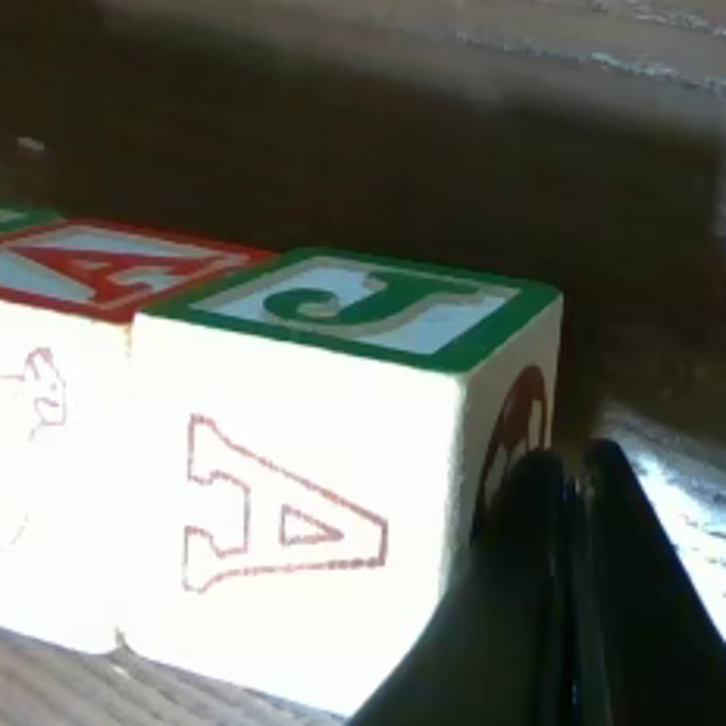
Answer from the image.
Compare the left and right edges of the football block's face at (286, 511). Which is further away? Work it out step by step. Normal (right, down, forward): [-0.45, 0.22, -0.87]
Result: left
